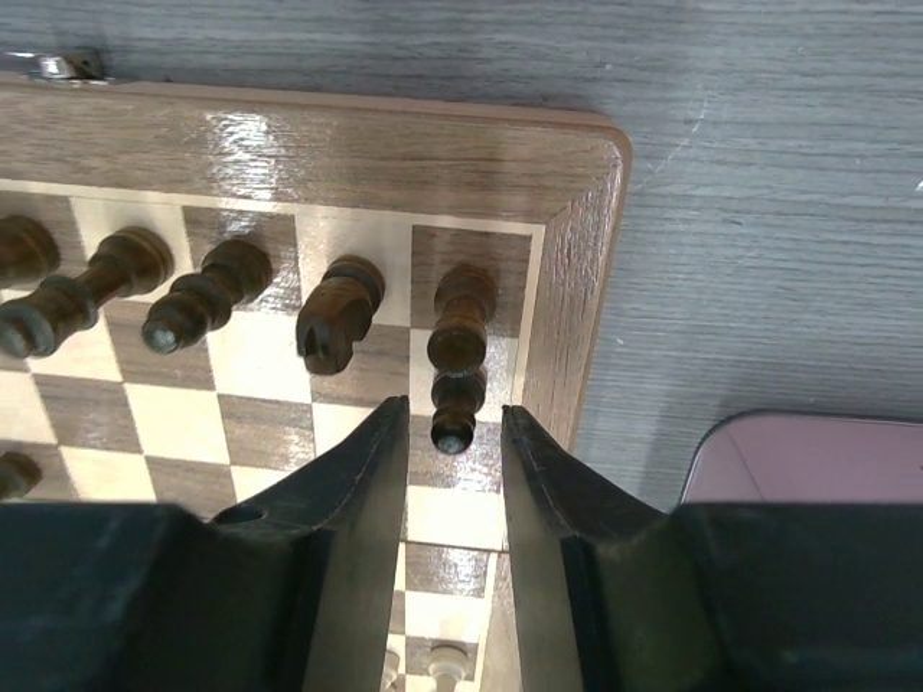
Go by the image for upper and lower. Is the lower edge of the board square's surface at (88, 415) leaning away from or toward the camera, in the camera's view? Away from the camera.
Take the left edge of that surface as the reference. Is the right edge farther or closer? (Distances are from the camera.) Closer.
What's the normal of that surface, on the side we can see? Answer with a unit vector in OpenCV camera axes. x=-0.08, y=0.49, z=-0.87
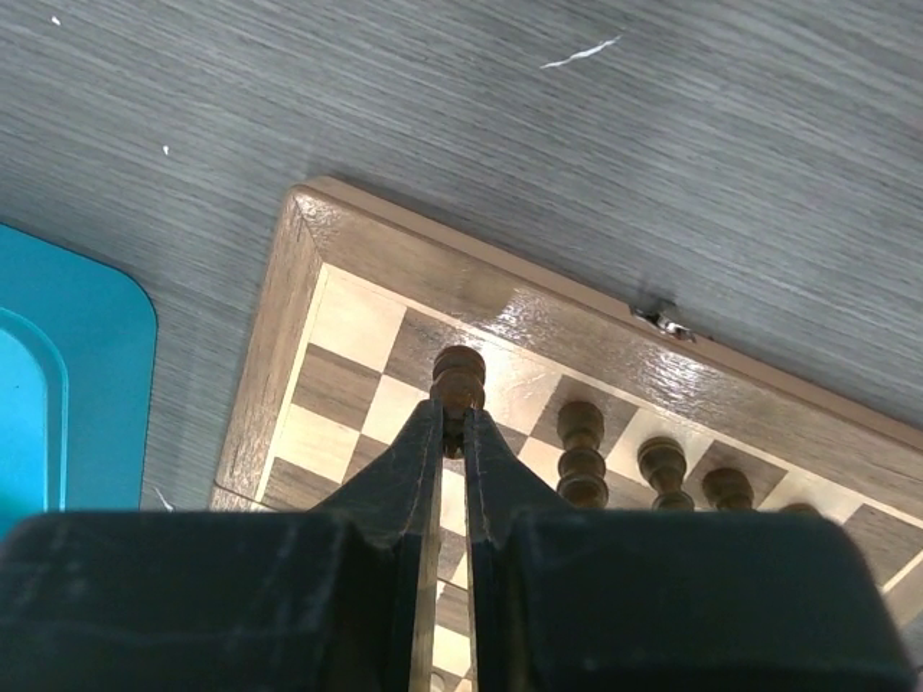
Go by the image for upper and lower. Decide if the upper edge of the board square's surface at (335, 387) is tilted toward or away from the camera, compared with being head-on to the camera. Toward the camera.
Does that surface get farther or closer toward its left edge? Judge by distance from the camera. Farther.
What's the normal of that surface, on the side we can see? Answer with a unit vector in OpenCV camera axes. x=-0.15, y=0.41, z=-0.90
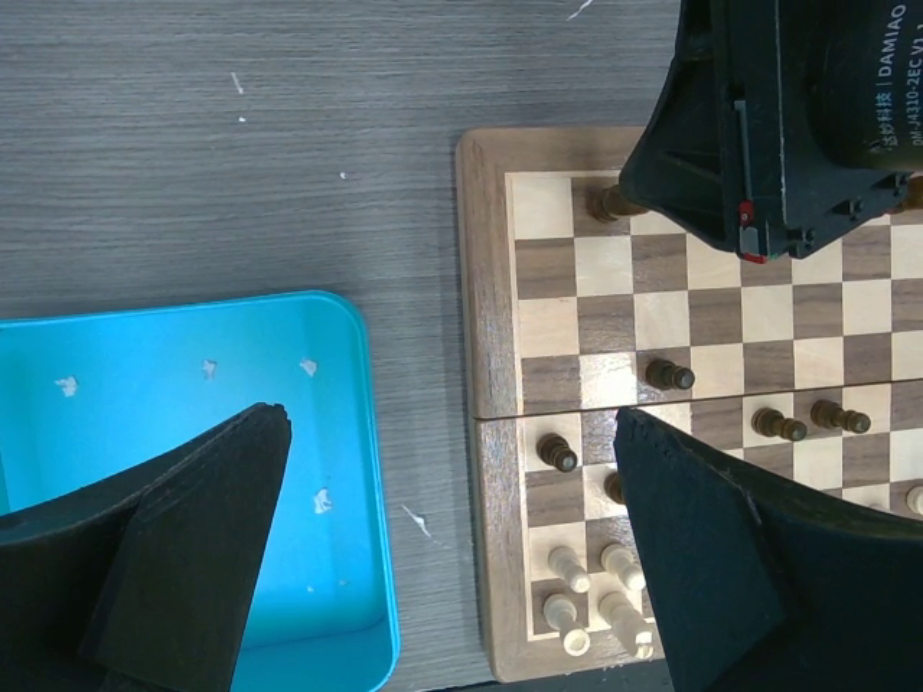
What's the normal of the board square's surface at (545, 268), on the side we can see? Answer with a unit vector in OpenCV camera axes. x=0.15, y=0.06, z=-0.99
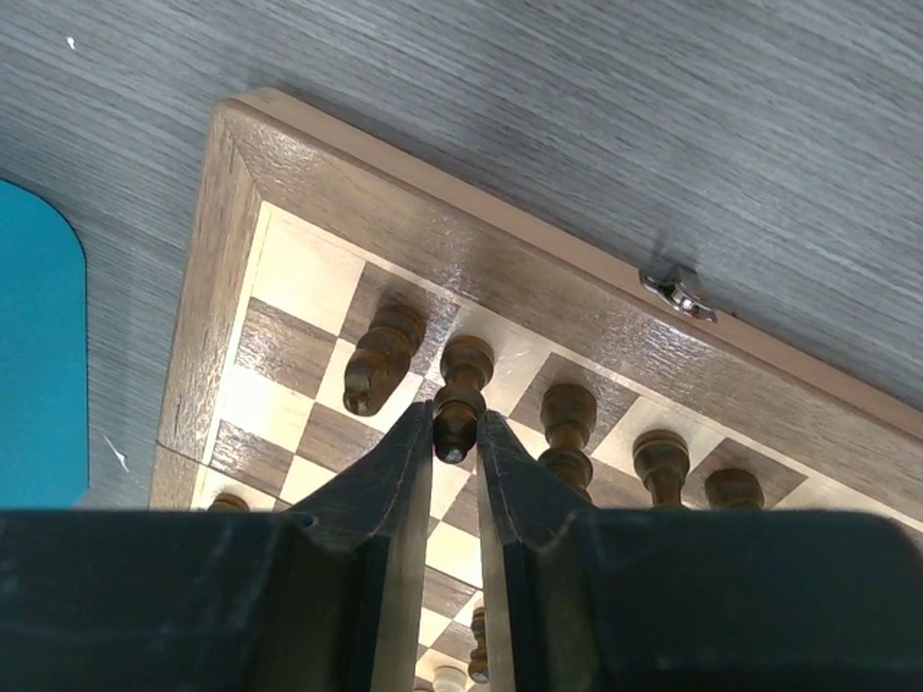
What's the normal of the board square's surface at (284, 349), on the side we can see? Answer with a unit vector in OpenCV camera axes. x=-0.18, y=0.52, z=-0.83
